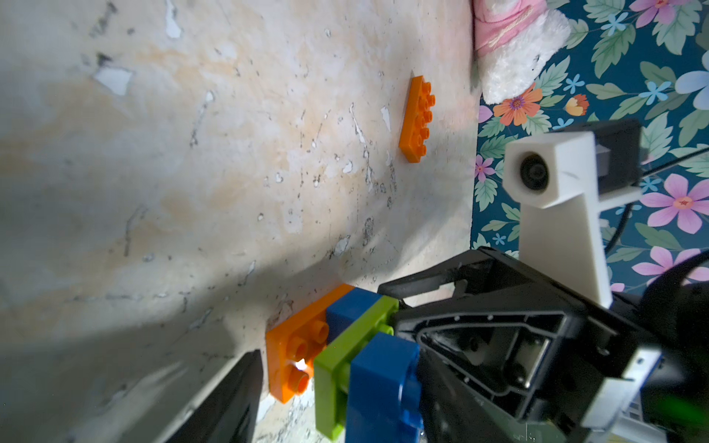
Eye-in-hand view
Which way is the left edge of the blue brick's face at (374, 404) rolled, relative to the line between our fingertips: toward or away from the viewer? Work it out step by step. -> Normal (right, down, forward): x=-0.38, y=0.13, z=-0.92
Line between the fingertips: x=1.00, y=0.00, z=0.05
Result: Away from the viewer
